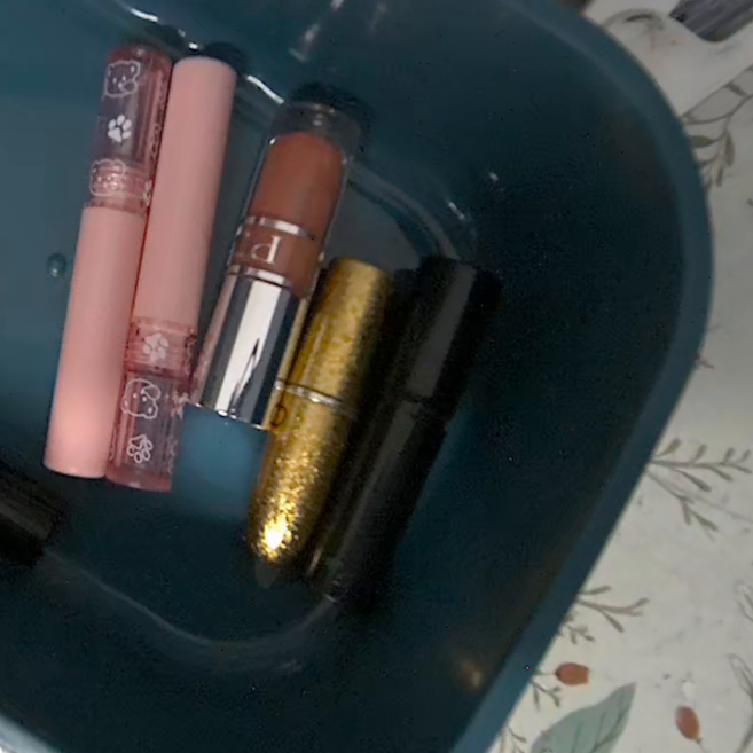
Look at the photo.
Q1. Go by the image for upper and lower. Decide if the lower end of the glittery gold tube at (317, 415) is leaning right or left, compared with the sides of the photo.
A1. Left

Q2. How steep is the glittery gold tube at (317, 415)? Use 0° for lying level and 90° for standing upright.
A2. 1 degree

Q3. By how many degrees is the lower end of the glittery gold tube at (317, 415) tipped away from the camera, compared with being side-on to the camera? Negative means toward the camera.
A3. -3

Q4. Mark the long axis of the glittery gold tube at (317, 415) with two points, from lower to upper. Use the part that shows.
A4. (269, 566) and (365, 262)

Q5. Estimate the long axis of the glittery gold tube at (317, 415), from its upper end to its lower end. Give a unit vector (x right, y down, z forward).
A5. (-0.30, 0.95, -0.11)

